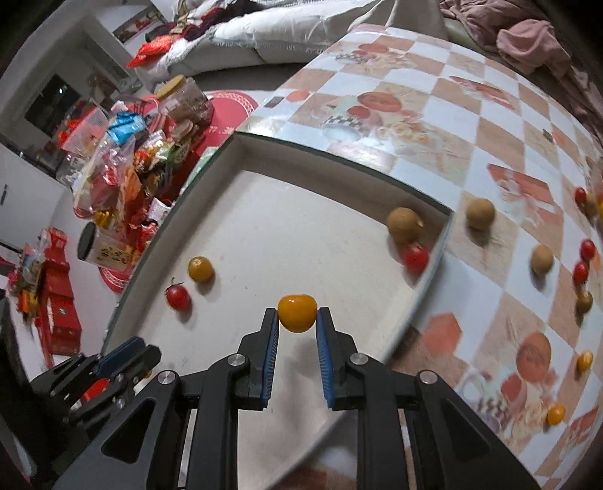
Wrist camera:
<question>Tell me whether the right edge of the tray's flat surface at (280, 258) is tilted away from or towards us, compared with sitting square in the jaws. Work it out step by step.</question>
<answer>Normal (right, down, forward): [-0.24, -0.36, -0.90]
Line between the fingertips: [1.00, 0.00, 0.03]
Result: towards us</answer>
